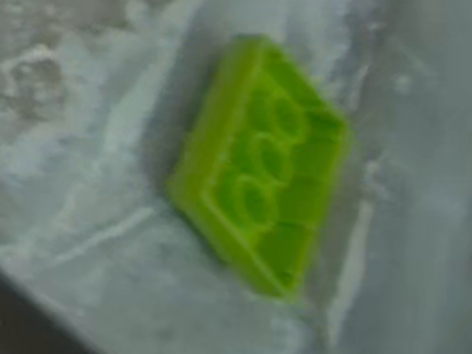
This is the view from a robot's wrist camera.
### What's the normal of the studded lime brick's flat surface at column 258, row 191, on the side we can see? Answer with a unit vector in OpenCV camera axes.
[0.82, -0.07, -0.57]

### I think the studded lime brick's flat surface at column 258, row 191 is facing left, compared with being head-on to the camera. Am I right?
No

